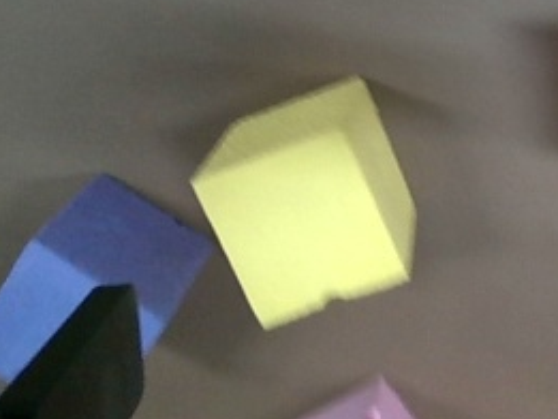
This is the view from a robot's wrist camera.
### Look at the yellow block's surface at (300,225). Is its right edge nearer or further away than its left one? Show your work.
Normal (right, down, forward): (-0.19, 0.48, -0.86)
Result: Nearer.

